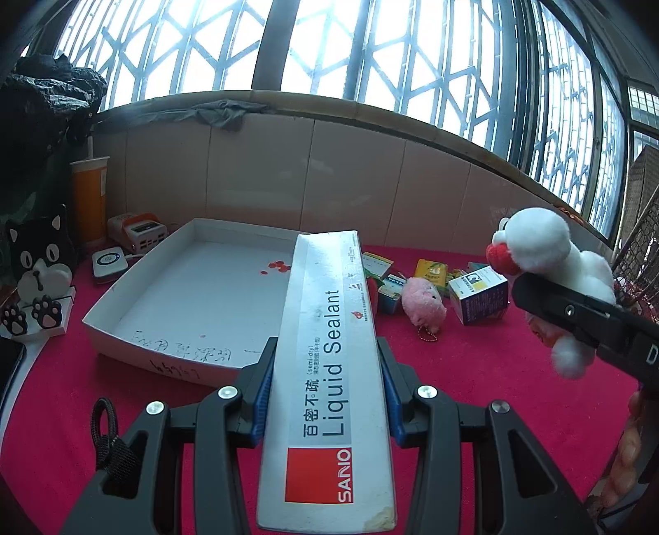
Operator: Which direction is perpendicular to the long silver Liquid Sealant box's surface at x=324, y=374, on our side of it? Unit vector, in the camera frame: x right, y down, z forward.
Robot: x=-0.07, y=-0.80, z=-0.59
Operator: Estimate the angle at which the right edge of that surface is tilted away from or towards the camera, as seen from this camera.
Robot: Towards by 5°
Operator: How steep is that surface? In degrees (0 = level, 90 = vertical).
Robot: 17°
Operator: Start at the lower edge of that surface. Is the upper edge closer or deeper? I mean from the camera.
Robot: Deeper
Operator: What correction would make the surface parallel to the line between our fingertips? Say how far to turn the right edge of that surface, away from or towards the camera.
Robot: Turn it away from the camera by 5°
